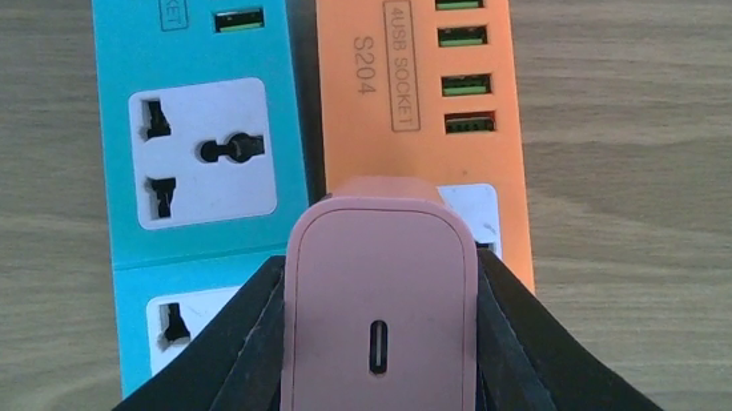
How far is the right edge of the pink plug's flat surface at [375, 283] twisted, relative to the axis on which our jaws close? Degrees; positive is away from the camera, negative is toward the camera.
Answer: 0
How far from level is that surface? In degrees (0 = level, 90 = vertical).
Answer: 2 deg
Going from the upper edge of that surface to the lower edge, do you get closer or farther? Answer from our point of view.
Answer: farther
